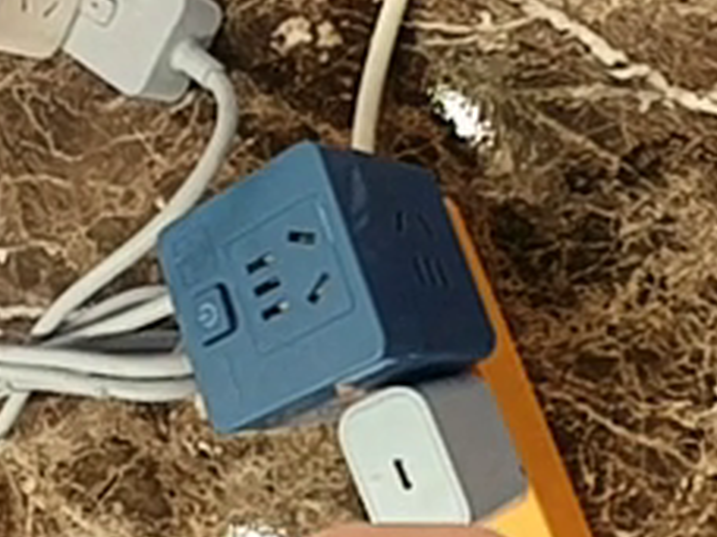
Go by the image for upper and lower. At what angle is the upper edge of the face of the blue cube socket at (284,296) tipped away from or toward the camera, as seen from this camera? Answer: away by 2 deg
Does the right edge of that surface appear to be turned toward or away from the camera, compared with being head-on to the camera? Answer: toward
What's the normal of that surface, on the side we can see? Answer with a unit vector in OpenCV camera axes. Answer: (-0.54, -0.05, -0.84)
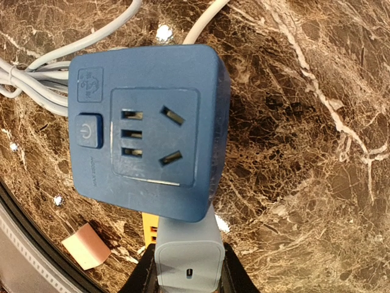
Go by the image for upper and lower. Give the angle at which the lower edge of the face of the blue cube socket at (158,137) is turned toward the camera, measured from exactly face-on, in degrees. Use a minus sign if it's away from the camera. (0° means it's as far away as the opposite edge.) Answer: -10
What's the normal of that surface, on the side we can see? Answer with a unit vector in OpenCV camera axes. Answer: (-0.20, 0.20, -0.96)
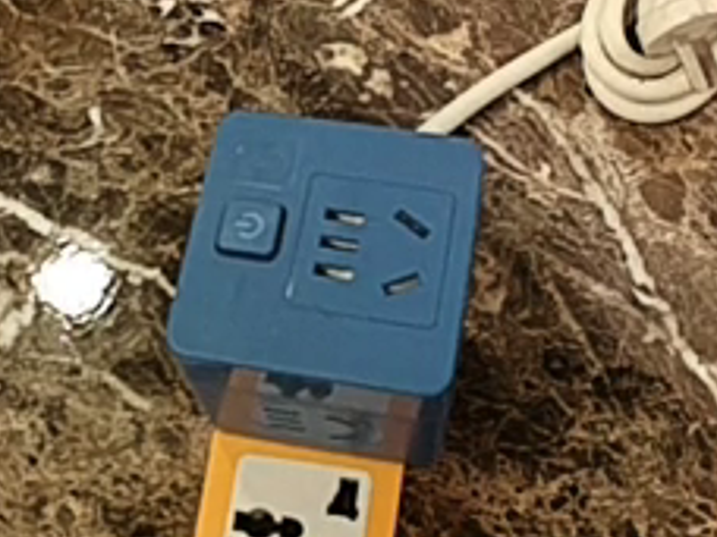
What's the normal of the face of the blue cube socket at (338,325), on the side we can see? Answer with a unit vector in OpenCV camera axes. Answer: (-0.02, -0.41, -0.91)
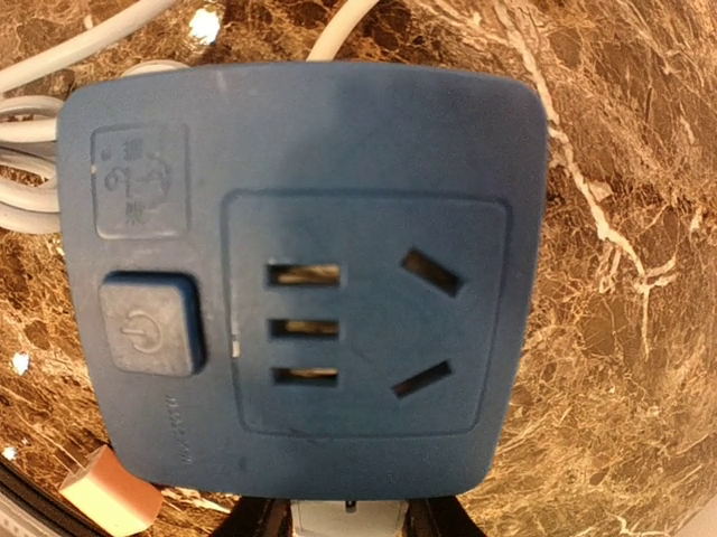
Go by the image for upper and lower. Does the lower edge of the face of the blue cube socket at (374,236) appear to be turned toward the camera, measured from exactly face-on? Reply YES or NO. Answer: NO
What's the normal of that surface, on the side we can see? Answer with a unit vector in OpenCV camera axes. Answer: (0.06, 0.27, -0.96)
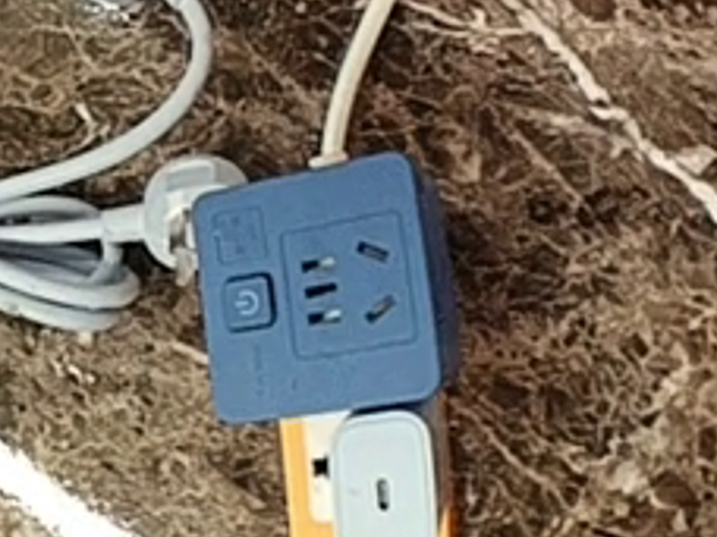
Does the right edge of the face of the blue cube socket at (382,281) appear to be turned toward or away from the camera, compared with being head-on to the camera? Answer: toward
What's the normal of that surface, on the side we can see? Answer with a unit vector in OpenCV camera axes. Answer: (-0.18, 0.00, -0.98)
